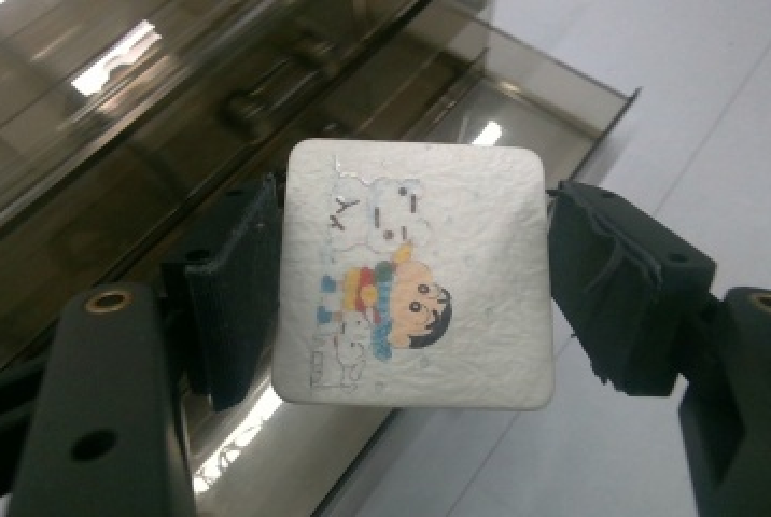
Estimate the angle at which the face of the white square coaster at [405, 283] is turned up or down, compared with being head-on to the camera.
8° up

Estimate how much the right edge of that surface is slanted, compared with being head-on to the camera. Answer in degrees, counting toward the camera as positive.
-5

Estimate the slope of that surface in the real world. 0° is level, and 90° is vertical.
15°

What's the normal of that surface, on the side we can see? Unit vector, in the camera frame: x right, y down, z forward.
x=0.05, y=-0.20, z=-0.98

